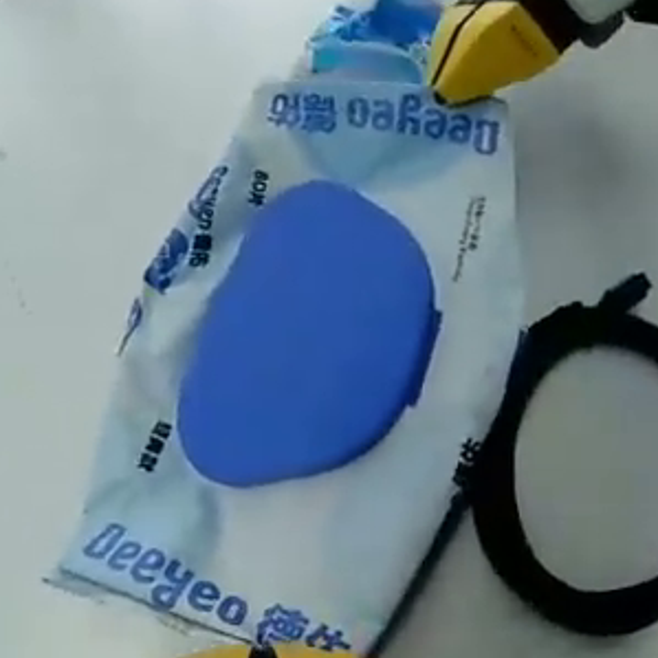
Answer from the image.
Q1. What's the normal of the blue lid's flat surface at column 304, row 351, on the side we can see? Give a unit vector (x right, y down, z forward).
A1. [-0.11, -0.47, -0.88]

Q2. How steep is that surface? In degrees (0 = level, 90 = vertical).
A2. 4°.

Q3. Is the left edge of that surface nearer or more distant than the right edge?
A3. More distant.

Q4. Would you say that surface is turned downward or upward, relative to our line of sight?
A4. Up.

